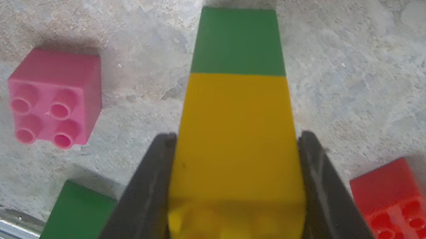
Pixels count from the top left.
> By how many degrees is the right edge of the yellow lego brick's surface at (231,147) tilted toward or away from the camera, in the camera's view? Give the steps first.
Normal (right, down, forward): (0.03, -0.67, -0.74)
Result: away by 5°
